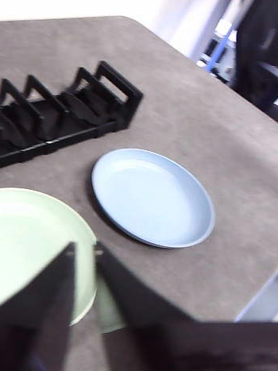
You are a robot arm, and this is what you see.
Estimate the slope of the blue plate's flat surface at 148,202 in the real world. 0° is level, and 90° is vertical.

1 deg.

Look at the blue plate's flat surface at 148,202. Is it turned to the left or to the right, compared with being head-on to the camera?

Right.

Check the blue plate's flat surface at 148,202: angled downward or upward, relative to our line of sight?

Up.

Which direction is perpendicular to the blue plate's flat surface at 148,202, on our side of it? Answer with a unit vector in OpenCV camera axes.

[0.38, -0.67, -0.64]

